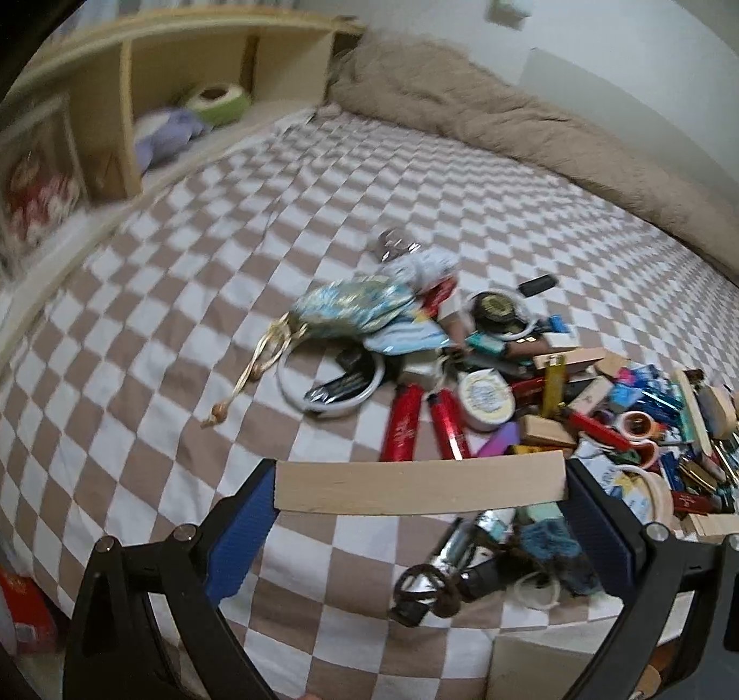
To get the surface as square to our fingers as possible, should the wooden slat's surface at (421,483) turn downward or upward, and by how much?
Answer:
turn it 39 degrees down
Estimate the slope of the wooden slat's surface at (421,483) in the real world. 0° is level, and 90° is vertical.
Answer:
21 degrees
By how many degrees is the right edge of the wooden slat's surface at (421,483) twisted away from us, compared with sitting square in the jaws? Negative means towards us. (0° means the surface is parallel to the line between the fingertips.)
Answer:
-2
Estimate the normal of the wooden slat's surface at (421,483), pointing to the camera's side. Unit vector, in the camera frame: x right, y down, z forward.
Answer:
[-0.15, -0.46, -0.88]
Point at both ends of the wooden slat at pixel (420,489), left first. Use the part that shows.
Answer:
(275,485) and (565,477)
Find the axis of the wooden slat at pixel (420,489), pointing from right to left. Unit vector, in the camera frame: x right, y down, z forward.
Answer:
[-0.99, 0.04, 0.15]
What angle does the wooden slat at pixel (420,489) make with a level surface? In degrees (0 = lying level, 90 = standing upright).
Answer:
17 degrees
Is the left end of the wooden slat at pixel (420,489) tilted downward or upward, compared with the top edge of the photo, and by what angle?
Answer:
2 degrees down
